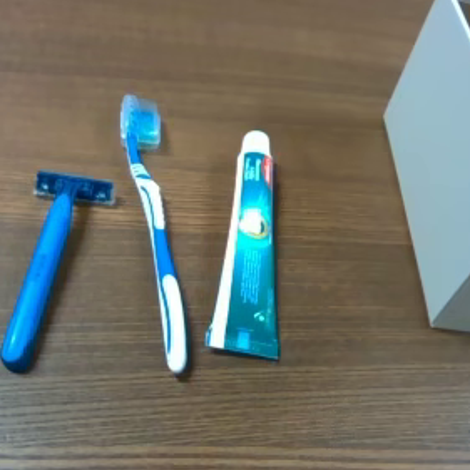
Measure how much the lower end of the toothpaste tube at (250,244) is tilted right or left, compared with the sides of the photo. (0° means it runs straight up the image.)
3 degrees left

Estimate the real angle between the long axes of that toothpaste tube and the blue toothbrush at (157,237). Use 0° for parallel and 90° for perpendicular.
18 degrees

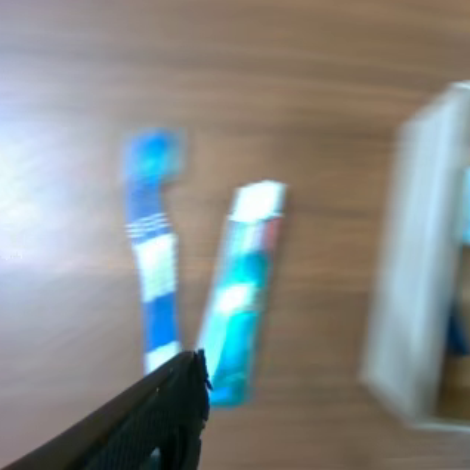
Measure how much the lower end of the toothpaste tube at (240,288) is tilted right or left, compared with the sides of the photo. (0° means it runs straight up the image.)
10 degrees left

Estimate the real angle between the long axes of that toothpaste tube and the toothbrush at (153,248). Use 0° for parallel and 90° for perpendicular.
17 degrees

